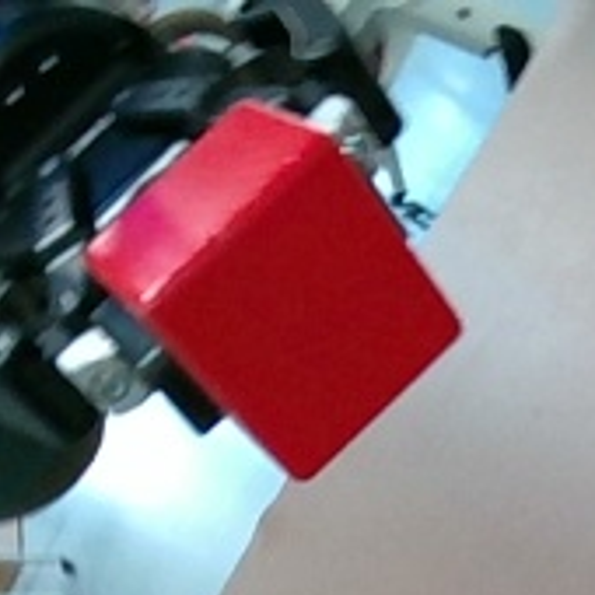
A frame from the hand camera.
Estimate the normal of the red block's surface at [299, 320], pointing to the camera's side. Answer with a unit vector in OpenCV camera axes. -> [0.21, 0.16, -0.96]
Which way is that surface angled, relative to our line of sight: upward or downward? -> down
